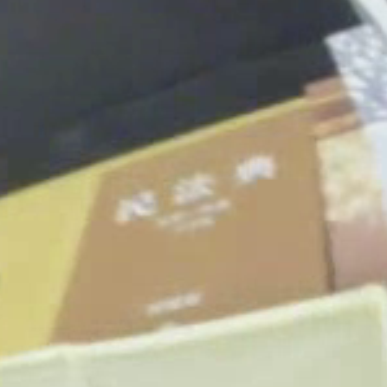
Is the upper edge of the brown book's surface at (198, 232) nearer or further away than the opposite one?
further away
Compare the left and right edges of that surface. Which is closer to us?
right
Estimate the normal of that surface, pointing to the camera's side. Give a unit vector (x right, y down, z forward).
x=-0.43, y=-0.75, z=-0.50
